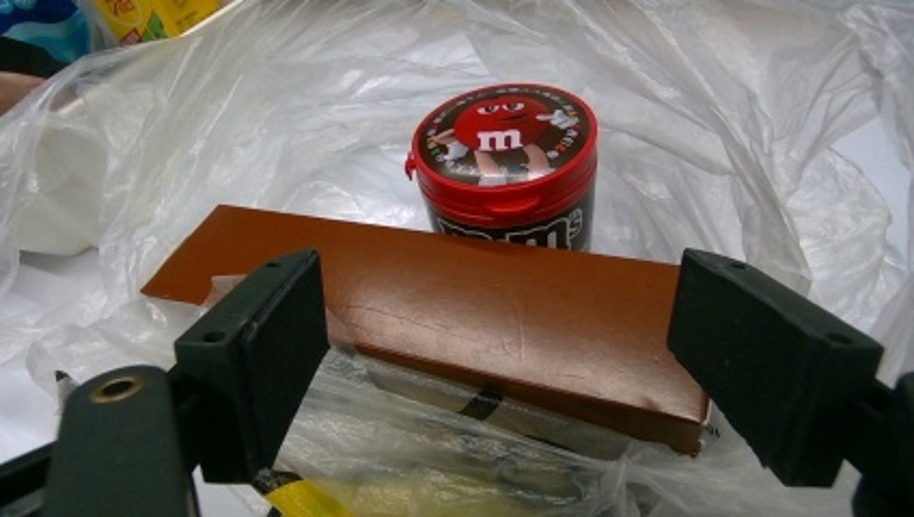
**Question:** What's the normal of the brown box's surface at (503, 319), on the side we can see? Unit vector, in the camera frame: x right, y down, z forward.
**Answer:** [-0.17, -0.65, -0.74]

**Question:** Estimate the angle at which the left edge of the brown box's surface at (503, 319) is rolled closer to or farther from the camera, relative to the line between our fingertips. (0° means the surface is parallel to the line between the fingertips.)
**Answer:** Farther by 10 degrees

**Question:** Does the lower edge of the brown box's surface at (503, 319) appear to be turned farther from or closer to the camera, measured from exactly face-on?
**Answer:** Closer

